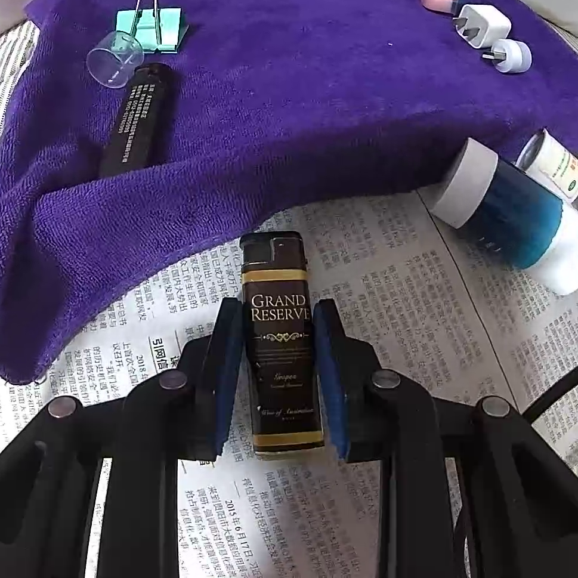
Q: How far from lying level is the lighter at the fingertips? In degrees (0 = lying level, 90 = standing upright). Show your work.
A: Ends: lower (290, 453); upper (271, 231)
Axis, upper to lower (right, down, forward): (0.09, 0.96, -0.25)
Up: (0.07, -0.31, -0.95)
Result: 3 degrees
